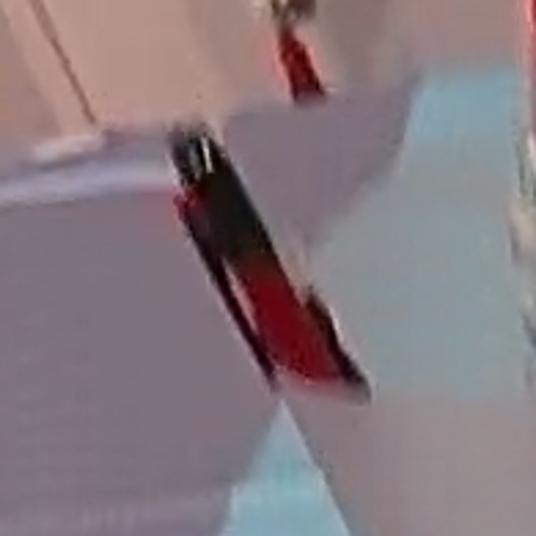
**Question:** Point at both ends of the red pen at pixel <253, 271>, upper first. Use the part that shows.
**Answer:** <171, 135> and <336, 407>

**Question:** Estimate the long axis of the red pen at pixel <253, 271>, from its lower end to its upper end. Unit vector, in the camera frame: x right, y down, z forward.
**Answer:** (-0.47, -0.78, -0.41)

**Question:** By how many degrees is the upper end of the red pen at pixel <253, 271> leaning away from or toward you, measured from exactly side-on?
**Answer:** 24 degrees toward

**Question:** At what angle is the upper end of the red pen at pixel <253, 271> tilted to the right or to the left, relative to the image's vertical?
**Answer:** 31 degrees left

